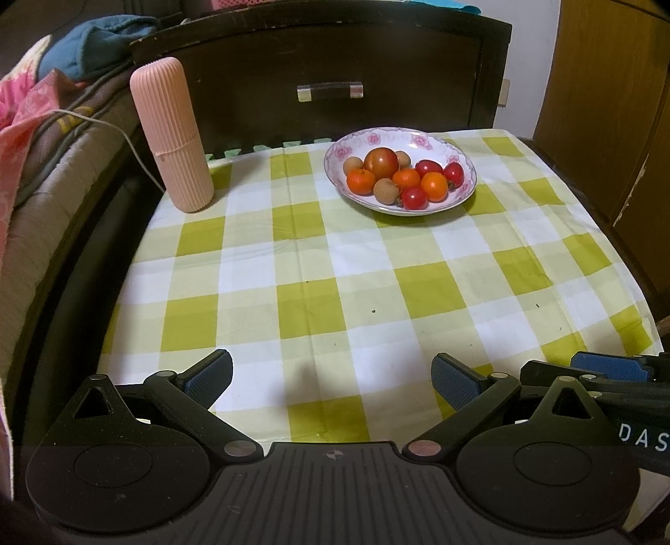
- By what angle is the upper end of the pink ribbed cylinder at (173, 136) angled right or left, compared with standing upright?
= 4° right
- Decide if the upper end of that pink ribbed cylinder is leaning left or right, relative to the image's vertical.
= left
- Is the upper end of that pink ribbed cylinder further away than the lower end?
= no
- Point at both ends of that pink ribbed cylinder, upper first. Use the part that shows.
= (155, 61) and (196, 210)
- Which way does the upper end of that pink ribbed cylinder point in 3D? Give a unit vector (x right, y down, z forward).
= (0.03, -0.62, -0.78)
